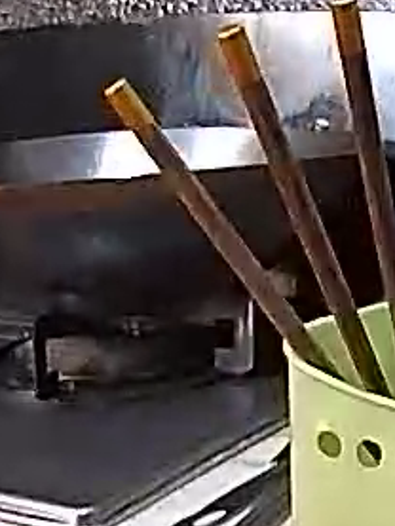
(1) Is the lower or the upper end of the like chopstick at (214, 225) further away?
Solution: Lower.
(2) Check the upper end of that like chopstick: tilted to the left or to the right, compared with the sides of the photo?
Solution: Left.
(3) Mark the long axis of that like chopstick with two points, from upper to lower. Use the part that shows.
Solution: (111, 83) and (319, 369)
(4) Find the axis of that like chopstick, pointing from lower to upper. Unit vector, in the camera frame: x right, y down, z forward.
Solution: (-0.58, -0.76, -0.28)
